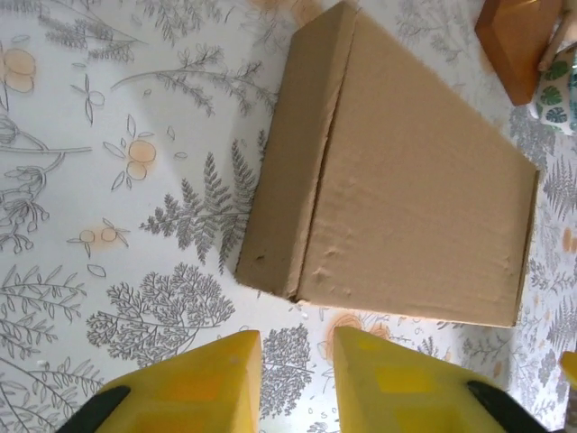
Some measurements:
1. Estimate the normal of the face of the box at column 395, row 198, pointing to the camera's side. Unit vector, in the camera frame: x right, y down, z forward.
(0.58, 0.06, -0.81)
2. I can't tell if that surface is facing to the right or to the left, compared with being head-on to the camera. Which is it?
to the right
